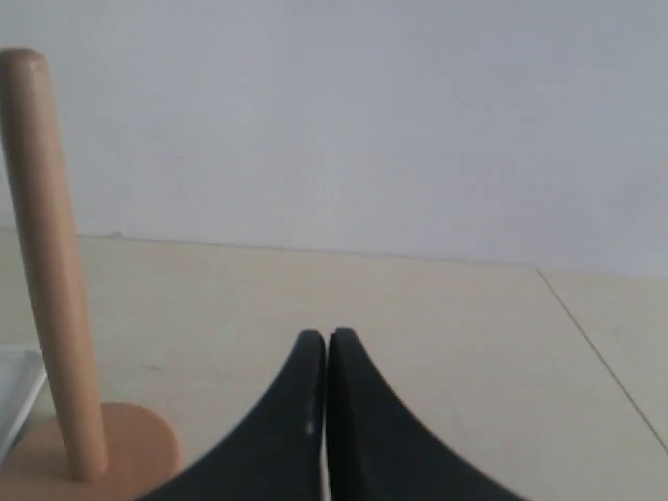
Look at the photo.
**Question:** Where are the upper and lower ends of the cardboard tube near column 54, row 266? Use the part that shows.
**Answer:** column 19, row 49 and column 88, row 481

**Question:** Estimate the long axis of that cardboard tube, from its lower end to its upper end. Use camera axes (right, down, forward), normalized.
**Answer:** [0.13, -0.85, -0.52]

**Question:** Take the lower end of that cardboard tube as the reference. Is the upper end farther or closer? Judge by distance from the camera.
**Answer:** closer

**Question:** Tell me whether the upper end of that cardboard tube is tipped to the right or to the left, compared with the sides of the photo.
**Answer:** to the left

